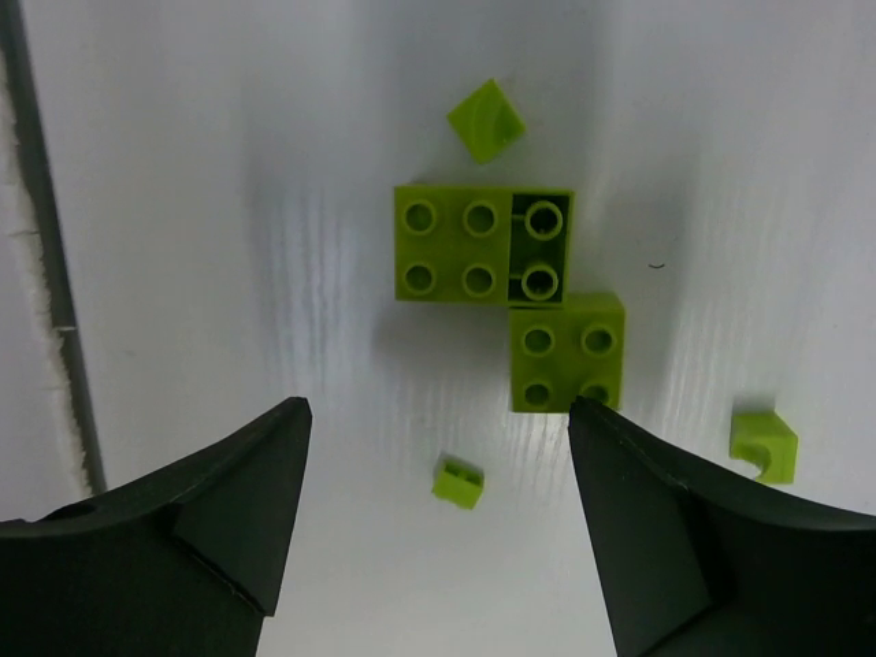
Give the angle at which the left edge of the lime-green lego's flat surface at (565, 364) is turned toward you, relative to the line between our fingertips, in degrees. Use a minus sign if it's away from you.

-8

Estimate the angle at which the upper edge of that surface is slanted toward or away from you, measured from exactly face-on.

toward by 19°

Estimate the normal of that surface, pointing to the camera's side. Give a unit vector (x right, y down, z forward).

[-0.15, 0.26, -0.95]

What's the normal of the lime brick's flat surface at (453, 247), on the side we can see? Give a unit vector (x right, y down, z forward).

[-0.10, 0.28, -0.96]

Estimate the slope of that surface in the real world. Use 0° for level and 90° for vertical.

3°

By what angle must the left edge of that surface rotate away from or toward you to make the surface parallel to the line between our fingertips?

turn it toward me by 5°

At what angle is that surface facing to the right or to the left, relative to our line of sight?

left by 4°

